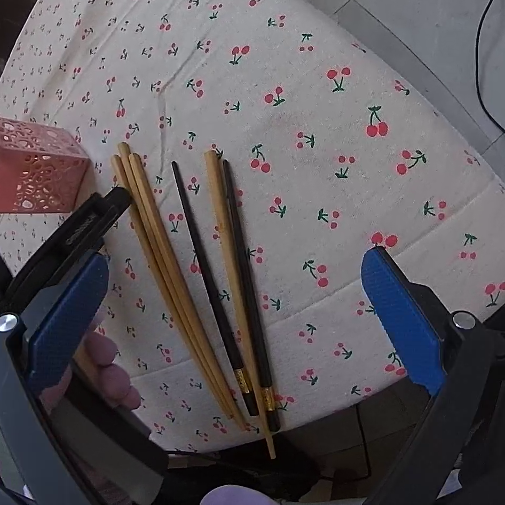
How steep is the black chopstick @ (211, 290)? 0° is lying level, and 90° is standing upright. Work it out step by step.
Ends: upper (173, 161); lower (256, 415)
Axis, lower to upper (right, down, forward): (-0.32, -0.95, 0.05)
Up: (-0.46, 0.15, -0.87)
Result: 2°.
